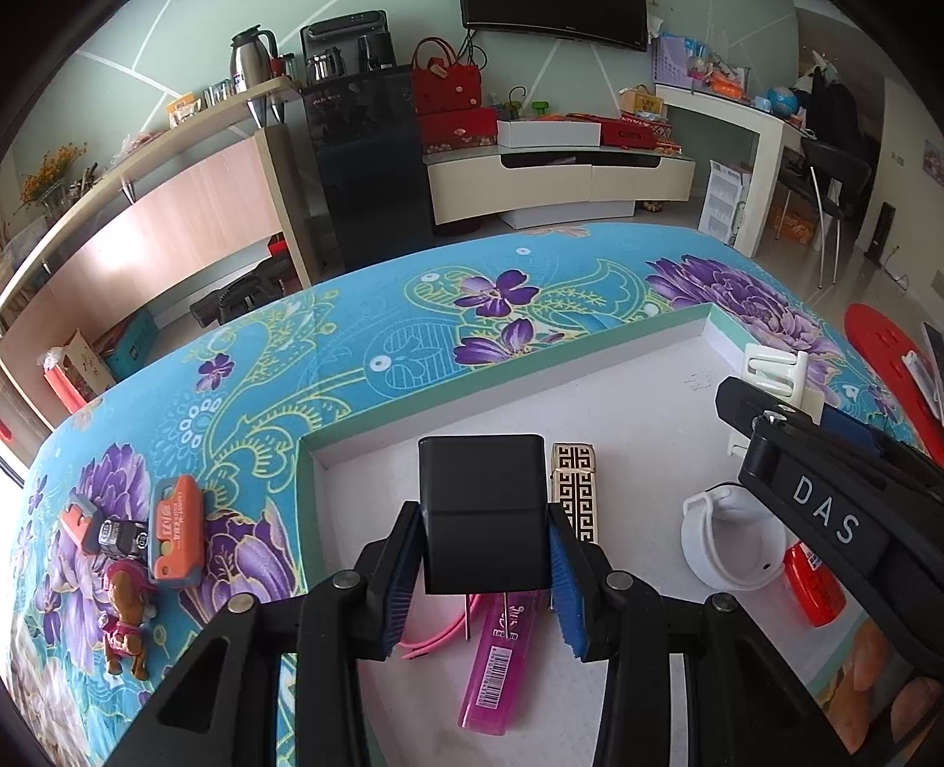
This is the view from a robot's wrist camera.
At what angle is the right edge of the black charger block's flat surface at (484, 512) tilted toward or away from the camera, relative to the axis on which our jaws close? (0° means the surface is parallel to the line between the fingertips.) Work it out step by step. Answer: Normal (right, down, forward): (0.00, -0.51, -0.86)
Line between the fingertips: (1.00, 0.01, -0.01)
Result: 0°
